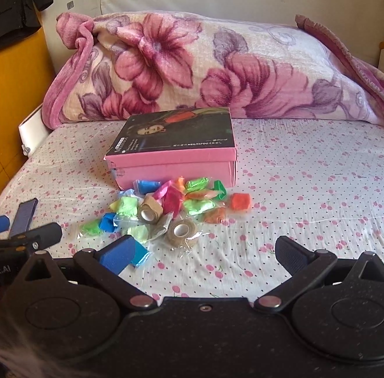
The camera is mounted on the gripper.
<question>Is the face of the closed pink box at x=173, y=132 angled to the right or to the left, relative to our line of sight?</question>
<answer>To the left</answer>
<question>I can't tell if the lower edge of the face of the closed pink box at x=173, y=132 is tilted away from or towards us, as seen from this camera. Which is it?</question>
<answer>Towards us</answer>
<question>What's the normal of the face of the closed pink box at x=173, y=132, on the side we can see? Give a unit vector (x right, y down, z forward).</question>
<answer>[-0.12, -0.71, -0.69]</answer>
